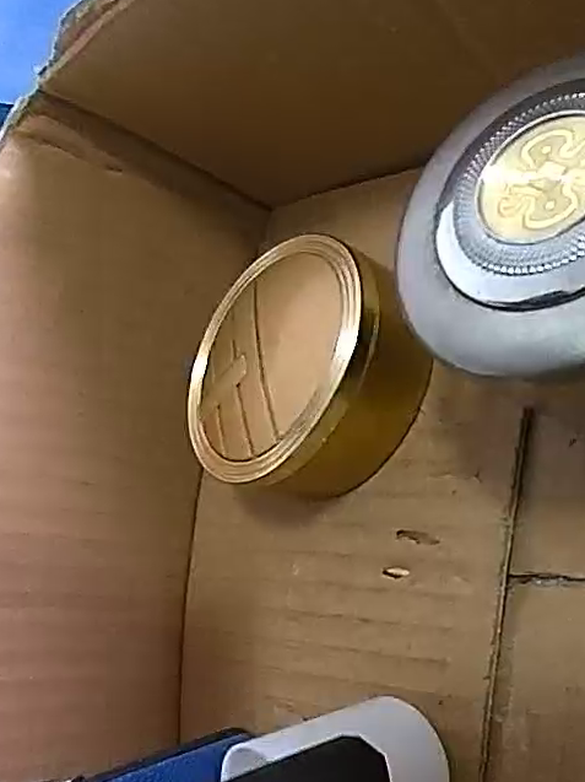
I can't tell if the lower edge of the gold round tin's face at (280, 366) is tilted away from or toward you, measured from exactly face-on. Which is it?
toward me
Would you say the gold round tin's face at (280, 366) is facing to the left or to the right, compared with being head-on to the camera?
to the left
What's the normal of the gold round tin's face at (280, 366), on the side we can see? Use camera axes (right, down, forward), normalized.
x=-0.73, y=-0.25, z=-0.64
